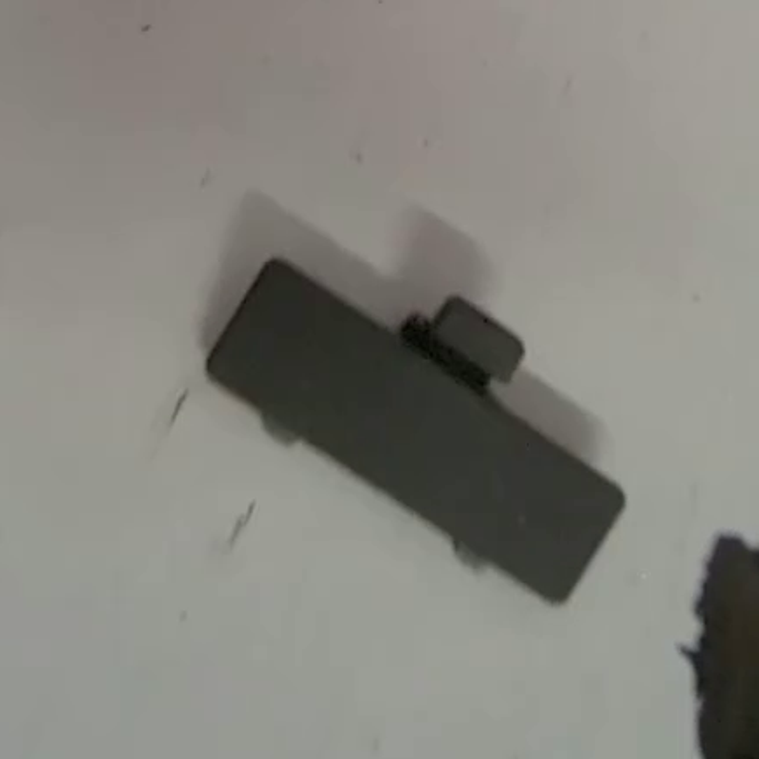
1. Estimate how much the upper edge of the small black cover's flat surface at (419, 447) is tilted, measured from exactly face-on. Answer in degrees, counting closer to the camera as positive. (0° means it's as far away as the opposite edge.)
13
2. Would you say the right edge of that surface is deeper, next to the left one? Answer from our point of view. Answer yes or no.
Yes
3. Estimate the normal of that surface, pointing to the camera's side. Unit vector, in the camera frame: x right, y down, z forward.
[0.37, 0.17, -0.91]
